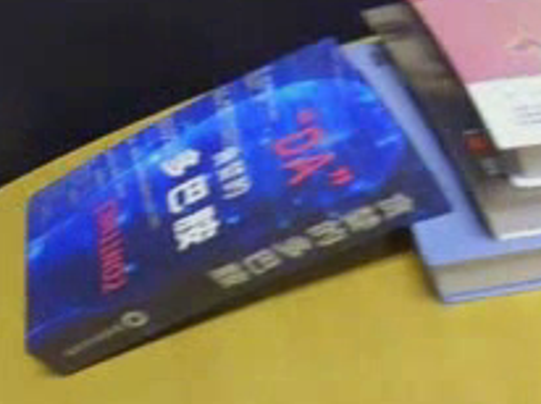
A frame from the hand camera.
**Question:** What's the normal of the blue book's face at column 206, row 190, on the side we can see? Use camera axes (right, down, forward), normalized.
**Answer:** (-0.52, -0.61, -0.60)

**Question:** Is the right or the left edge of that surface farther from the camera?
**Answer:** Left.

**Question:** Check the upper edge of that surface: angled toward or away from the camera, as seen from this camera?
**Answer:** Away.

